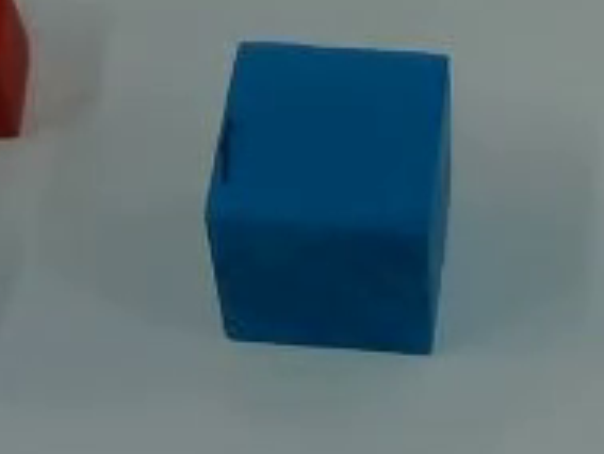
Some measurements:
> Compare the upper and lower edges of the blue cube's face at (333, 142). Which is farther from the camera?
Upper
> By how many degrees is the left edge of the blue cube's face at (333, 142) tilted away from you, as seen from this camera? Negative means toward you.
4
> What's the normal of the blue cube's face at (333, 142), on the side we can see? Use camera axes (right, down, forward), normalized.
[-0.06, -0.66, -0.75]
